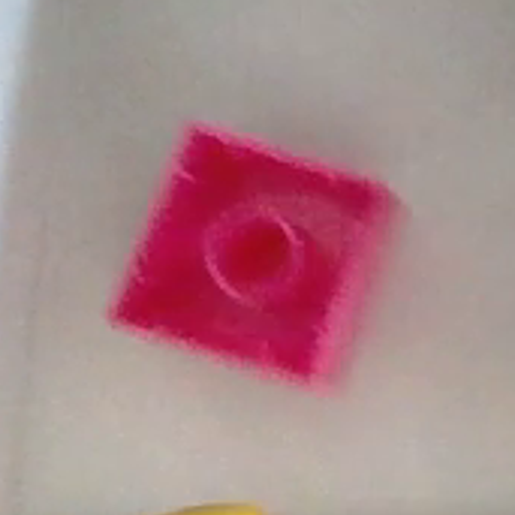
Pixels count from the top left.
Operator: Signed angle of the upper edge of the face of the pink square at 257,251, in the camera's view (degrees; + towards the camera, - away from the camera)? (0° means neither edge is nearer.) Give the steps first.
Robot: Normal (right, down, forward): [-0.04, -0.07, -1.00]
Result: -4
